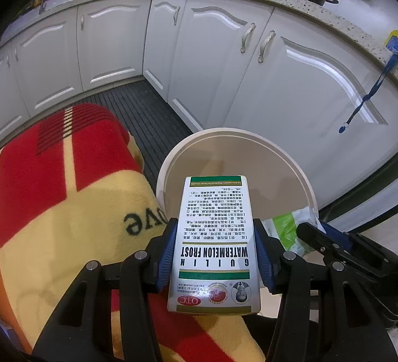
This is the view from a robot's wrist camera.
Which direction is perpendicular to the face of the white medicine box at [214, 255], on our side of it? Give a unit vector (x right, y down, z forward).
[-0.07, -0.67, -0.74]

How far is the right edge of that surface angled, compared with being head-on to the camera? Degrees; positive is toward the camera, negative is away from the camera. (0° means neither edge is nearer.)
0

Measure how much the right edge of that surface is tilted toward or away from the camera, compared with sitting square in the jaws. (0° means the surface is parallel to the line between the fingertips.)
1° toward

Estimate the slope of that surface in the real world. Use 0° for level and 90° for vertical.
19°

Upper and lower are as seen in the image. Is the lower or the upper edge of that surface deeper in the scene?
upper

